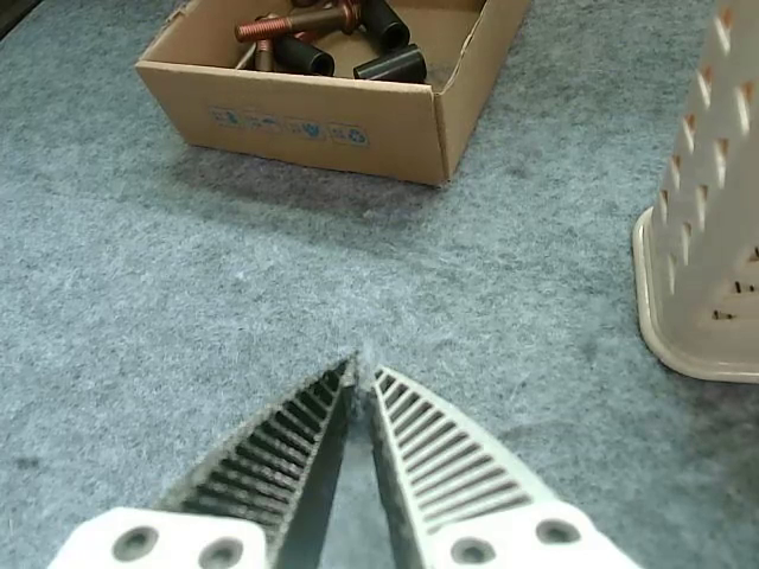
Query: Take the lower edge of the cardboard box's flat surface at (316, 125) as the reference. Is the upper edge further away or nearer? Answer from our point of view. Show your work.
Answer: Normal (right, down, forward): [-0.38, 0.82, -0.43]
Result: Nearer.
